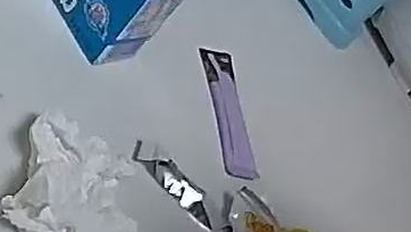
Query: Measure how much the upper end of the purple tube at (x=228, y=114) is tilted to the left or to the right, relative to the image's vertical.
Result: 12 degrees left
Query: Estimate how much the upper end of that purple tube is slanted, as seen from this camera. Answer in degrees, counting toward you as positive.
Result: -31
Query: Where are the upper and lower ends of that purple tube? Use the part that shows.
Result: (x=212, y=44) and (x=242, y=184)
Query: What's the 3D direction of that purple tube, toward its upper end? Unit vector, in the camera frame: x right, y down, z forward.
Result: x=-0.18, y=-0.84, z=0.51
